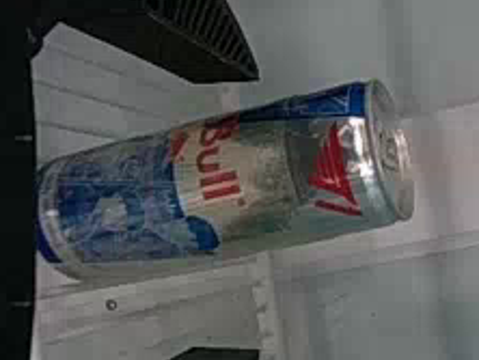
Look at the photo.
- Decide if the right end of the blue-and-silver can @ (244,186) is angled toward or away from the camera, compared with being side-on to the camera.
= toward the camera
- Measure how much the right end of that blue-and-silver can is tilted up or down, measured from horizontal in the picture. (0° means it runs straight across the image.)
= 11 degrees up
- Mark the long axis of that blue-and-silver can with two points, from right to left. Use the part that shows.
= (408,152) and (32,229)
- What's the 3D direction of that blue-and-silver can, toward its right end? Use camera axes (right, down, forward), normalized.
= [0.85, -0.20, -0.48]
